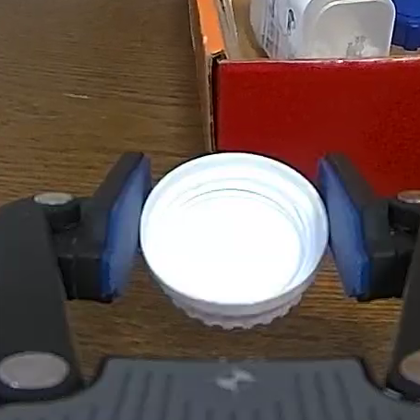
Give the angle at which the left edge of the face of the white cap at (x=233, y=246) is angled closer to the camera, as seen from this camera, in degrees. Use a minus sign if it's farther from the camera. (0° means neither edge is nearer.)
-1
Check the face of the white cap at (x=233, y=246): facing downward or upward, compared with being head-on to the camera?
up
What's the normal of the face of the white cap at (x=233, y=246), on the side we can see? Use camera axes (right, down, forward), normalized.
x=-0.05, y=-0.51, z=-0.86
